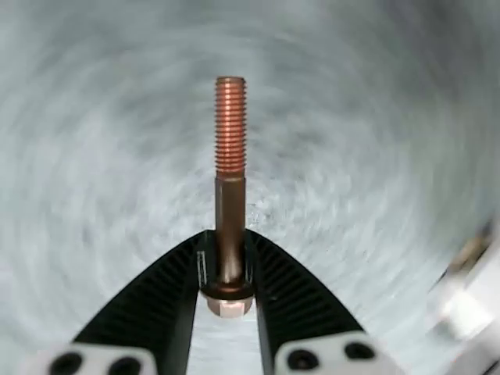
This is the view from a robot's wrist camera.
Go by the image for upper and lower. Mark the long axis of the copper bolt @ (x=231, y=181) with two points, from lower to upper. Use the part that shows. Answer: (x=230, y=284) and (x=231, y=77)
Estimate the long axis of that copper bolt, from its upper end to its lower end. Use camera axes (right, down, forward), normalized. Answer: (-0.02, 0.97, 0.23)
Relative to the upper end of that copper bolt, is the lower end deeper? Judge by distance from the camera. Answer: Yes.
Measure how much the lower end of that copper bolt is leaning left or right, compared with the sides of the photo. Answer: 0 degrees.
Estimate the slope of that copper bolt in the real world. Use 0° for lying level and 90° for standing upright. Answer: 15 degrees.
